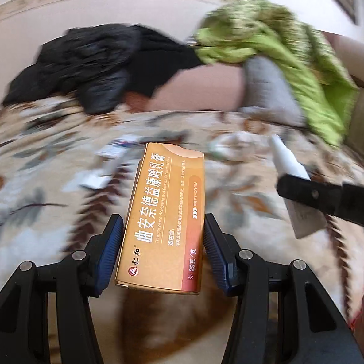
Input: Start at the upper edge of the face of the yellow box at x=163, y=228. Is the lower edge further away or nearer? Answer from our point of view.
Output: Nearer
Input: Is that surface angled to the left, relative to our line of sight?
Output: Nope
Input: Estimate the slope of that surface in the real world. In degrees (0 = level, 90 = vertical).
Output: 17 deg
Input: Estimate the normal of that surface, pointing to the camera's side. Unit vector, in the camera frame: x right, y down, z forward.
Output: (0.30, -0.57, -0.77)
